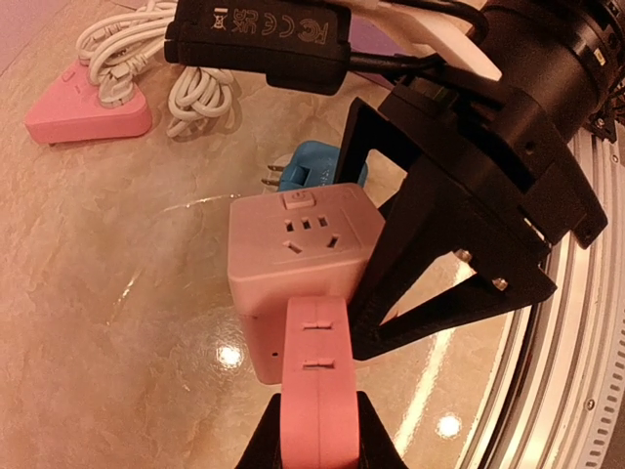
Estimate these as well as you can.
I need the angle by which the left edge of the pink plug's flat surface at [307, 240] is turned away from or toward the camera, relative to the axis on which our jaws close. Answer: 3 deg away.
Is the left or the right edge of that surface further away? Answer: Left.
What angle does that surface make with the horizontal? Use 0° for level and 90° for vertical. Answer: 36 deg.
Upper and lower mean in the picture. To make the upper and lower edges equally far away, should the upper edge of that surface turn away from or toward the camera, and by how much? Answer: Turn it 53 deg toward the camera.
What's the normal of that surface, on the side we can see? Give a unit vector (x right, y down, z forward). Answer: (-0.08, -0.80, -0.59)
